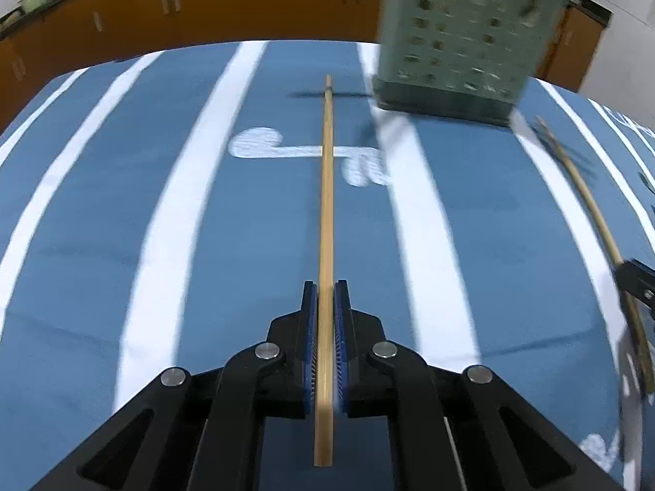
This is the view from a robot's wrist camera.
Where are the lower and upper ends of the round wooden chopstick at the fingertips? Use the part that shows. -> column 324, row 466 and column 328, row 76
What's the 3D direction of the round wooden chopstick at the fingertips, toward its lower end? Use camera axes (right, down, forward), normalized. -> x=-0.01, y=0.81, z=-0.58
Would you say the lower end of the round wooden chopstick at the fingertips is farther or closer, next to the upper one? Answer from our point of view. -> Closer.
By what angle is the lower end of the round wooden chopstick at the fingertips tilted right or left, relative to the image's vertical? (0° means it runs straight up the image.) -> 0°.
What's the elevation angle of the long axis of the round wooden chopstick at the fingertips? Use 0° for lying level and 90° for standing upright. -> 4°.
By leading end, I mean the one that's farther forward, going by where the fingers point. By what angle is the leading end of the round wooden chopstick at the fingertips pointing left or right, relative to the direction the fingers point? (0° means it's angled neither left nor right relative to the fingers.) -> 1° right.
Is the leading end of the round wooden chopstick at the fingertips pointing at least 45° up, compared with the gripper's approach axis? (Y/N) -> N
